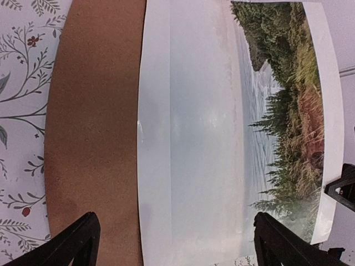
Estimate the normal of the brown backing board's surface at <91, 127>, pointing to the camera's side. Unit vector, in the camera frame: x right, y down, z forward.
x=0.52, y=-0.08, z=-0.85
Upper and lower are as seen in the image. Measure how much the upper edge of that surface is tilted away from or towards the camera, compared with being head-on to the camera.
Away by 6 degrees
